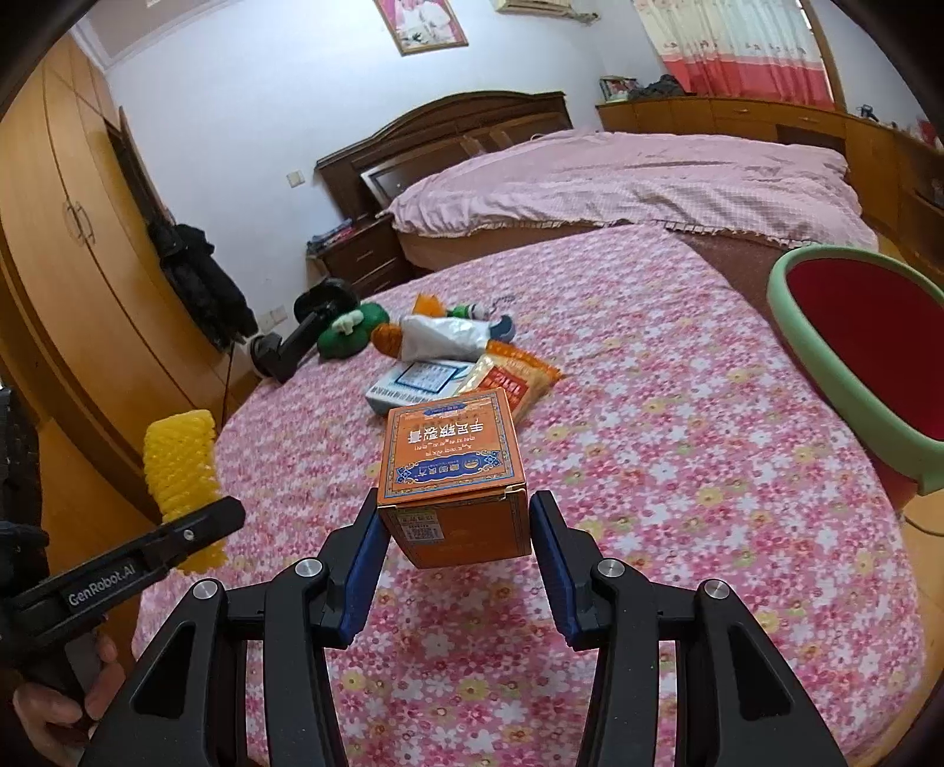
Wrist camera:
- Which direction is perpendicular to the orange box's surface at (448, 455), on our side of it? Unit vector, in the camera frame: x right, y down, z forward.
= (-0.18, -0.77, -0.61)
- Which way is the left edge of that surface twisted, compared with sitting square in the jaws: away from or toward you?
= away
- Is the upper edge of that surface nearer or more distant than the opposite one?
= more distant
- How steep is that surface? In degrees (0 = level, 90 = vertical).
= 10°
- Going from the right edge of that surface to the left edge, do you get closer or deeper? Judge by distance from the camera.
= deeper
